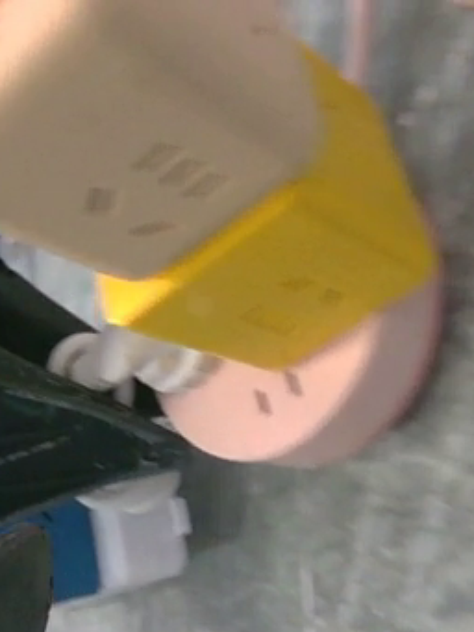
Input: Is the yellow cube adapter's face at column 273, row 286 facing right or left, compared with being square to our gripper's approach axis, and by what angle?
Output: right by 18°
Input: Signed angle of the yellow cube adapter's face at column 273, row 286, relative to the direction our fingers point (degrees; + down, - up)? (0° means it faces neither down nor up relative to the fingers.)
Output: 19
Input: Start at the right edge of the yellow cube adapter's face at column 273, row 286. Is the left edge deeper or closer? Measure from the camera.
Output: closer
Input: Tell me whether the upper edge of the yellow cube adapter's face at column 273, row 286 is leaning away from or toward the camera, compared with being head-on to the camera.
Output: toward the camera
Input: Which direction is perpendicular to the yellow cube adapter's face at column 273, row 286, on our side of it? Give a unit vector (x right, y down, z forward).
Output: [0.26, 0.83, -0.50]
